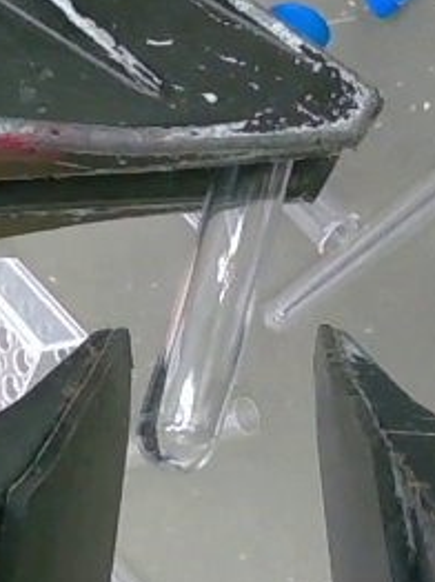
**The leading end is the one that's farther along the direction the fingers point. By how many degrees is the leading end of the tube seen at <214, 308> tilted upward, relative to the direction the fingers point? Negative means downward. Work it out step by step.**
Ends: upper <255, 151>; lower <172, 468>
Axis, lower to upper (right, down, forward): (0.23, -0.86, 0.46)
Fingers: (0.01, -0.80, 0.60)
Result: 9

